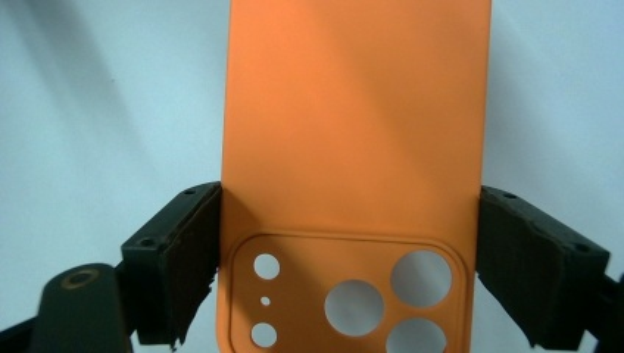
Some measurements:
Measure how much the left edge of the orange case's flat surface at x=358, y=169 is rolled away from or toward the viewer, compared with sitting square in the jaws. Away by 5°
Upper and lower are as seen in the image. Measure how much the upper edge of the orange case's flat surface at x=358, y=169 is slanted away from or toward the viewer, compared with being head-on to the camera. Away by 6°
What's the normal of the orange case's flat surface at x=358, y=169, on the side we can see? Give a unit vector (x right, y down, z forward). [-0.08, -0.08, -0.99]
